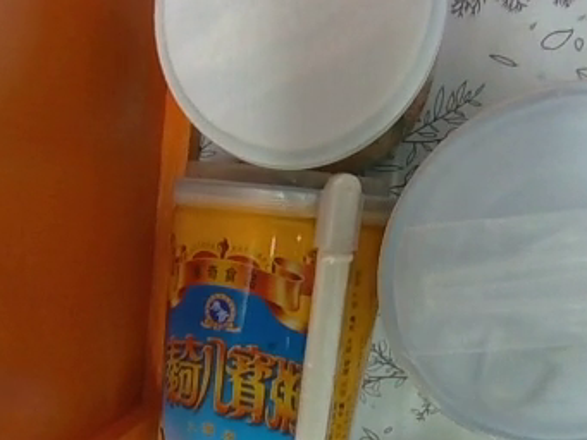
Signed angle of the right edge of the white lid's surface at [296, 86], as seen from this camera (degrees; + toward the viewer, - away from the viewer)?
8
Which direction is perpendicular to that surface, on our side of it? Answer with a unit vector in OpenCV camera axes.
x=-0.14, y=0.08, z=-0.99
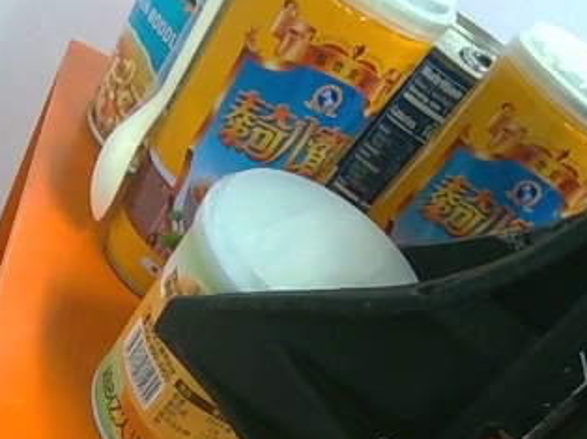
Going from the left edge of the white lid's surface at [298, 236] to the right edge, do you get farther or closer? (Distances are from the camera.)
farther
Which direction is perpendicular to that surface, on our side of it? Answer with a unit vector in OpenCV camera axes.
x=0.52, y=-0.69, z=-0.51
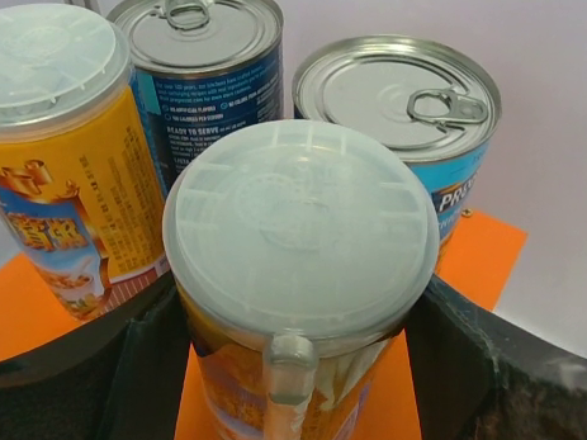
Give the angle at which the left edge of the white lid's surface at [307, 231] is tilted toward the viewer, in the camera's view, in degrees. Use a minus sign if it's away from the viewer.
3
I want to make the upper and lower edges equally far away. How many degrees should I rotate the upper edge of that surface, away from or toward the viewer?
turn it 33 deg toward the viewer
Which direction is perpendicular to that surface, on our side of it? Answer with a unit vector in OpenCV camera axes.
x=0.02, y=-0.57, z=-0.82
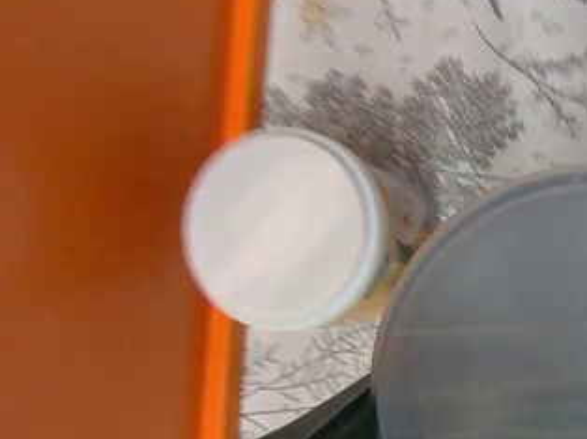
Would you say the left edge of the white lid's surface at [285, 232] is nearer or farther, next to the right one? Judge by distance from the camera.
farther
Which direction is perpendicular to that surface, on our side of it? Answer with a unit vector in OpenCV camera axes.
x=-0.46, y=-0.09, z=-0.89
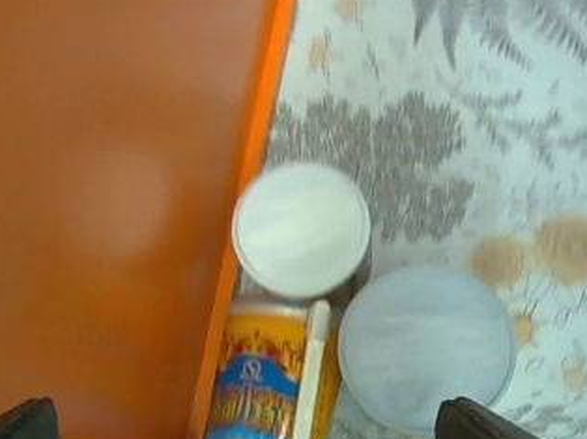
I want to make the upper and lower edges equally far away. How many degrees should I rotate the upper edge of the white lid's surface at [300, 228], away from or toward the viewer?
turn it 14 deg toward the viewer
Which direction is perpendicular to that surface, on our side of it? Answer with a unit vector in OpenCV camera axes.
x=-0.12, y=-0.25, z=-0.96
